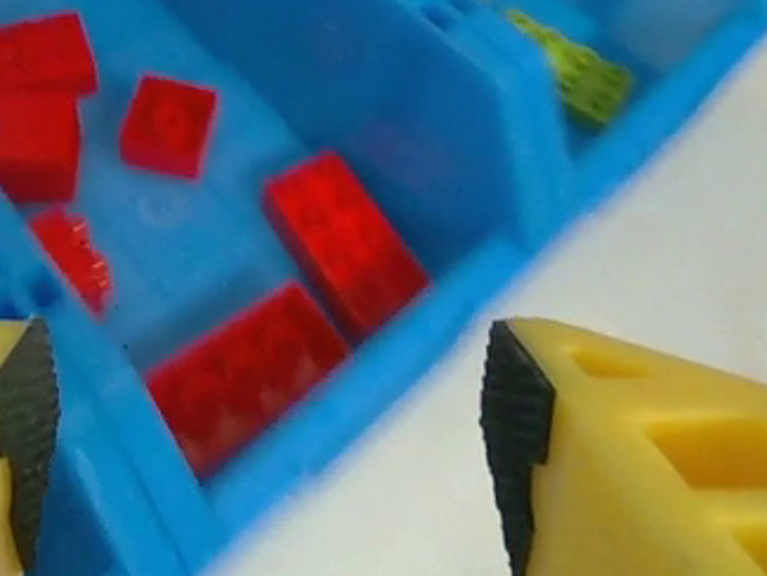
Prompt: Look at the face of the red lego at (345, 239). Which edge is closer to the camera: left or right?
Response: Left.

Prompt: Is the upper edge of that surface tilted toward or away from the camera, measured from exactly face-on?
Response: Away.

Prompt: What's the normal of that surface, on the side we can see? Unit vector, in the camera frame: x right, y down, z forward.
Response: x=0.18, y=-0.36, z=-0.92

